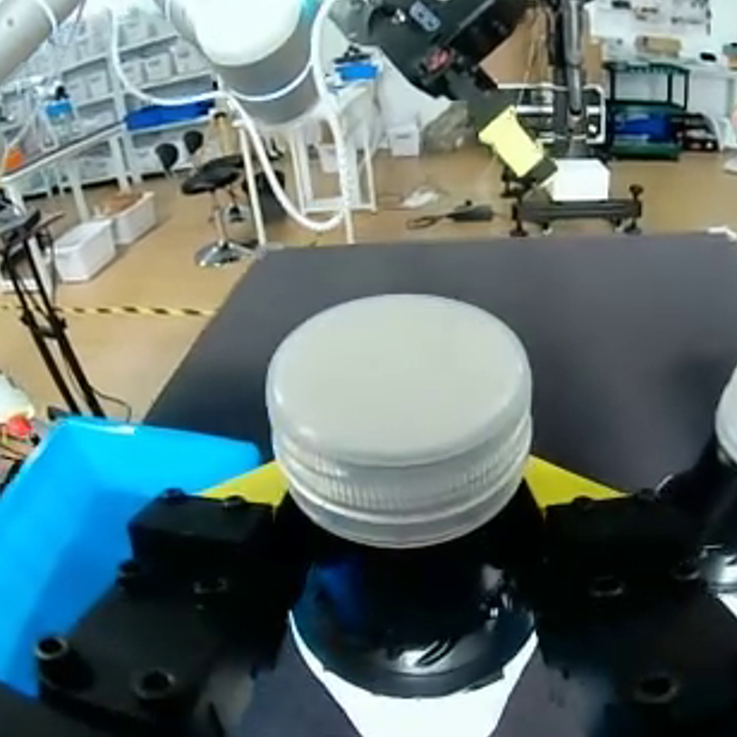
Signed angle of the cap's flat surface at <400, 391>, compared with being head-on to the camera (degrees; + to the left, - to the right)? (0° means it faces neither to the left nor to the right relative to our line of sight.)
4
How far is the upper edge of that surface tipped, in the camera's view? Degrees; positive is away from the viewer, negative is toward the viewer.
39
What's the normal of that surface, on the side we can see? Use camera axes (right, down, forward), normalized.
x=-0.09, y=-0.67, z=-0.74
